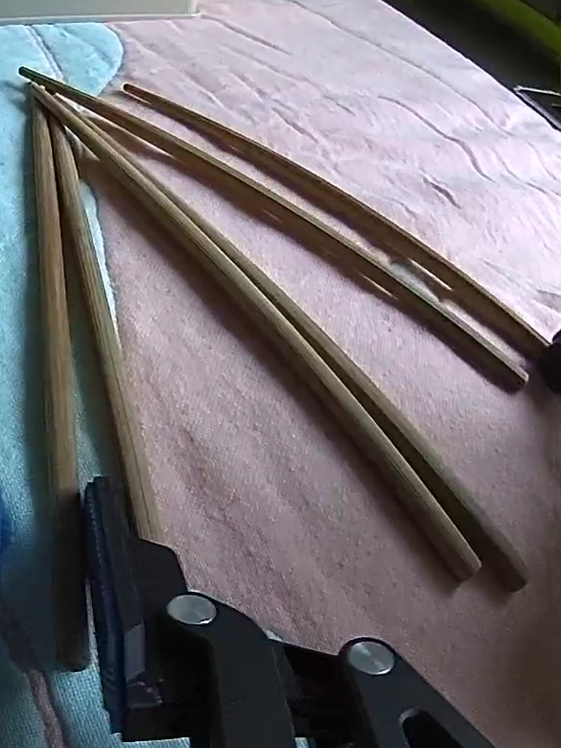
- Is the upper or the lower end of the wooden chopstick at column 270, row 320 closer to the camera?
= lower
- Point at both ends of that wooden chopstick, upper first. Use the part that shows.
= column 36, row 88 and column 472, row 576
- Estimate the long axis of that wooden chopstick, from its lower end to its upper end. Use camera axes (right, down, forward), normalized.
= x=-0.62, y=-0.72, z=0.30
